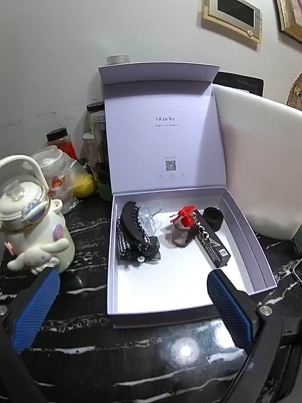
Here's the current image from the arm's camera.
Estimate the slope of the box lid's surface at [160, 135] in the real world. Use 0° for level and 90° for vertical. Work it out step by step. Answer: Normal (right, down, forward): [0.07, 0.11, -0.99]
Up: [-0.02, -0.77, -0.64]
Result: 57°
